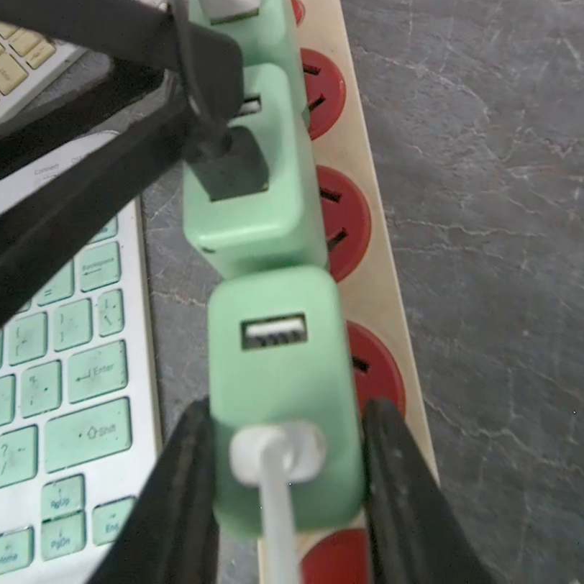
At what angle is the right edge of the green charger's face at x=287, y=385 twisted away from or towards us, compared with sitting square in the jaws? towards us by 6°
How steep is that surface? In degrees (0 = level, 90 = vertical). 4°
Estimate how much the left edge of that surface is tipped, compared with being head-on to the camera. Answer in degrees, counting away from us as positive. 6
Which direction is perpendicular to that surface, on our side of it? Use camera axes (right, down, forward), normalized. (-0.09, -0.23, -0.97)
